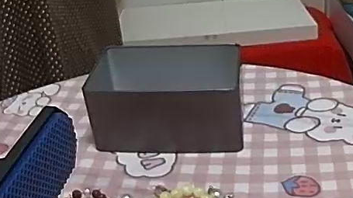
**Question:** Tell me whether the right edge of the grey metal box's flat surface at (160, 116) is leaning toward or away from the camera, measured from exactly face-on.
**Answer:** Toward.

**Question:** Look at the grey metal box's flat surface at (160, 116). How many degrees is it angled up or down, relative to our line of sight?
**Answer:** 34° down.

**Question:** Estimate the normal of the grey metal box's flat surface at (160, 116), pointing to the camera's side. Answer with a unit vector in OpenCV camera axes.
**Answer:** [-0.13, 0.53, -0.84]

